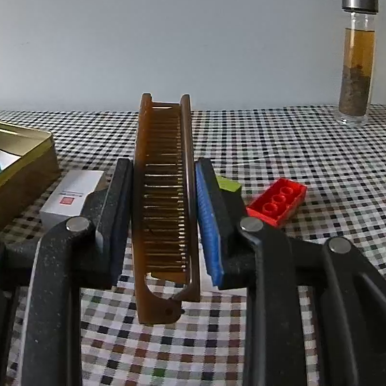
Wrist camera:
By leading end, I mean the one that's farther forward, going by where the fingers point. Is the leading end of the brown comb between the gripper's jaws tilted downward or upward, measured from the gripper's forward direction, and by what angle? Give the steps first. Ends: upper (x=162, y=93); lower (x=169, y=324)
Axis, lower to upper (right, down, forward): [-0.08, -0.94, 0.34]
Fingers: [-0.10, -0.57, 0.82]
Result: Up by 35°.
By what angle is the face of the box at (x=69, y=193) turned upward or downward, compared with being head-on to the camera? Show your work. Normal (right, down, forward): [0.01, -0.80, -0.60]
Result: Up by 55°.
